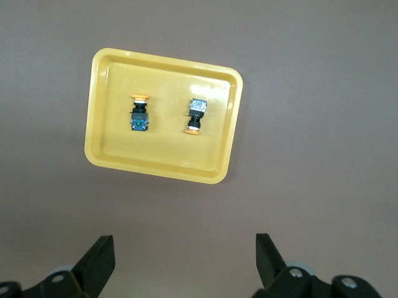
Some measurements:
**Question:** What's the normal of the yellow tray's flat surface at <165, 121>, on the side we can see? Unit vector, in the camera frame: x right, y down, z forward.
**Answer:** [-0.03, 0.15, -0.99]

